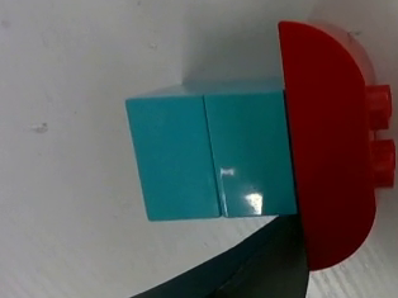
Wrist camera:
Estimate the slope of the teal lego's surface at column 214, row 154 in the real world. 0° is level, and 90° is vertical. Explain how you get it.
Normal (right, down, forward): [-0.39, 0.22, -0.89]
Up: [-0.37, 0.26, -0.89]
Result: 2 degrees
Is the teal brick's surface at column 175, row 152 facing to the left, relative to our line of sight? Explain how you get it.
Normal (right, down, forward): [-0.40, 0.22, -0.89]
Result: Yes
